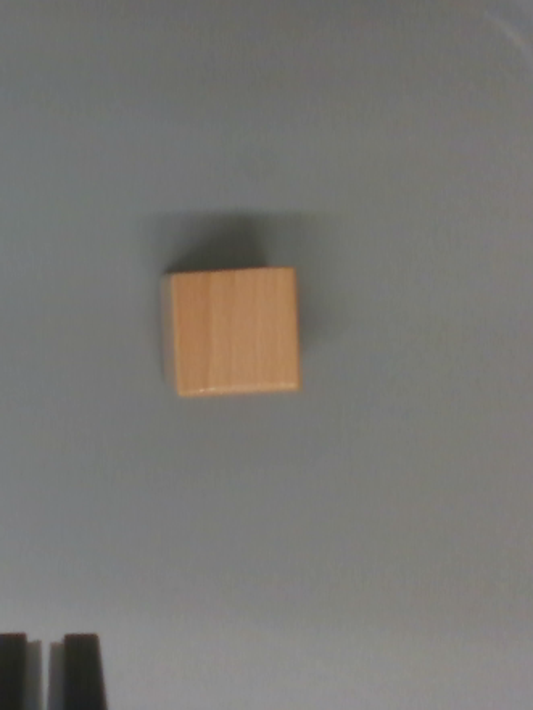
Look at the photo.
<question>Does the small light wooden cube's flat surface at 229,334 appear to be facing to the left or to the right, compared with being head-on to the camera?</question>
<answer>To the right.</answer>
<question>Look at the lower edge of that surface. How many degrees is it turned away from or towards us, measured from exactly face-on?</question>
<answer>Away from us by 4°.</answer>
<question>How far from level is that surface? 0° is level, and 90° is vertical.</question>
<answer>1°.</answer>
